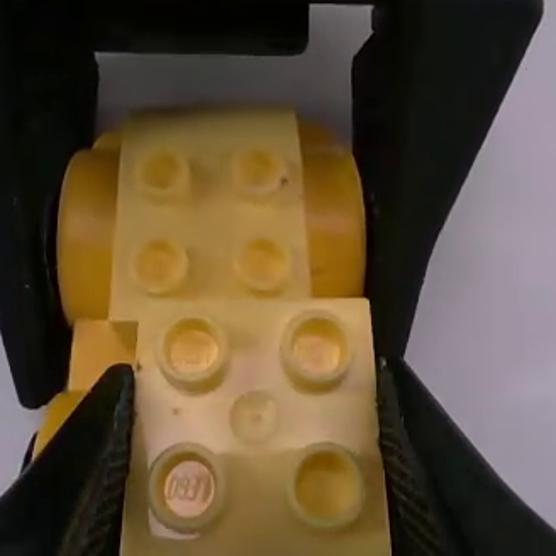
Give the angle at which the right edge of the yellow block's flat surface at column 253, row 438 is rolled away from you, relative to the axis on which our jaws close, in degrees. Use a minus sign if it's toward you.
0
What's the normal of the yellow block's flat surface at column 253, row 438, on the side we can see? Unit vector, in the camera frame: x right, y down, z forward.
[0.02, -0.27, -0.96]
